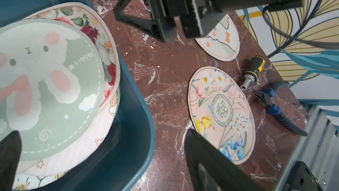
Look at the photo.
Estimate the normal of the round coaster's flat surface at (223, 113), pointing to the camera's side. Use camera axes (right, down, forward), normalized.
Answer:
x=0.63, y=-0.16, z=-0.76
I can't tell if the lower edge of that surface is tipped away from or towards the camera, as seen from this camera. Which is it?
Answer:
towards
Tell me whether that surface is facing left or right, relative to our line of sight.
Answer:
right
